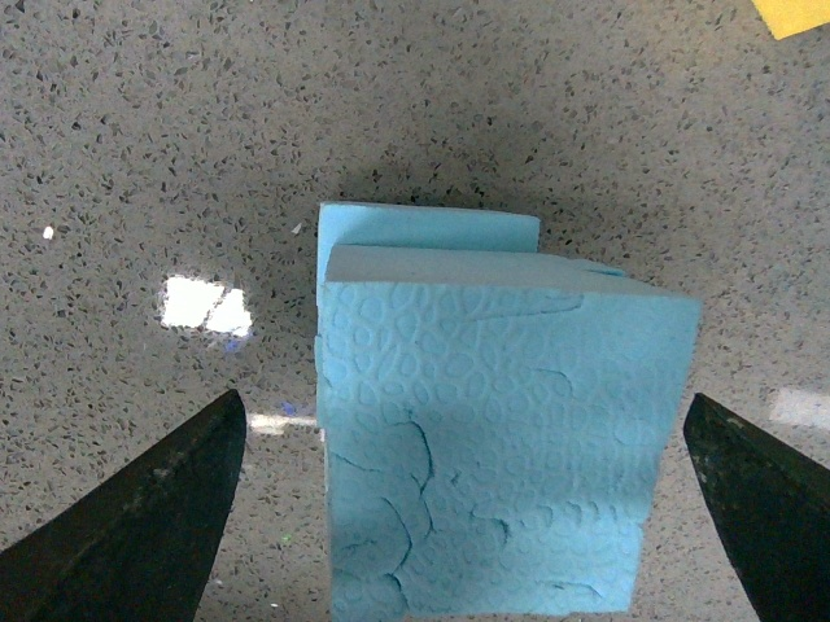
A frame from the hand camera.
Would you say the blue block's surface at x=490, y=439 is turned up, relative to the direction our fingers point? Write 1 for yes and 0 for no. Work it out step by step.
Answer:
Normal (right, down, forward): (0.10, 0.16, -0.98)
Fingers: (0.00, -0.49, 0.87)
Result: 1
